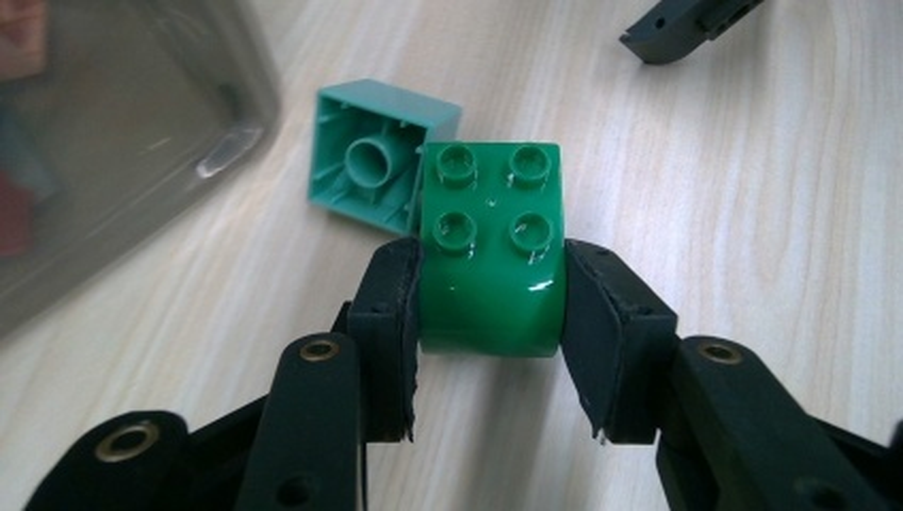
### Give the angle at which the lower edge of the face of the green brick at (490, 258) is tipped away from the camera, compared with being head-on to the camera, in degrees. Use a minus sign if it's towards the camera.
-5

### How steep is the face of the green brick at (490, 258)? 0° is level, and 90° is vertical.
14°

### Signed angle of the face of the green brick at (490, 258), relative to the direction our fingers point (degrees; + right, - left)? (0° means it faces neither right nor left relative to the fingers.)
2

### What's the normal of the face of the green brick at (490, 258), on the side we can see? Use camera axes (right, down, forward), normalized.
(0.03, -0.10, -0.99)

